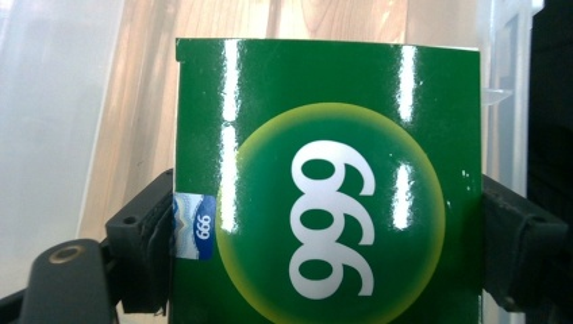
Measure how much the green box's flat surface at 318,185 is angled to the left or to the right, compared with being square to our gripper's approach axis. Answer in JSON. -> {"direction": "left", "degrees": 1}
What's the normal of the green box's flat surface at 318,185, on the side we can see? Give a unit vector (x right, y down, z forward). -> [-0.02, -0.03, -1.00]
